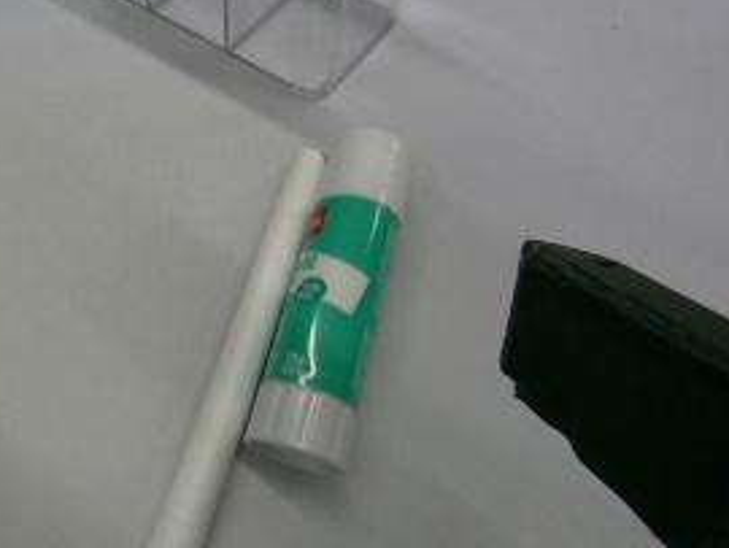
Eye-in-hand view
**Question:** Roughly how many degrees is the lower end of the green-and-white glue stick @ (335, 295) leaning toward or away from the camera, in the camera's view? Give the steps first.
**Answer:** Ends: lower (292, 464); upper (376, 130)
Axis, upper to lower (right, down, forward): x=-0.20, y=0.87, z=-0.45
Result: 26 degrees toward the camera

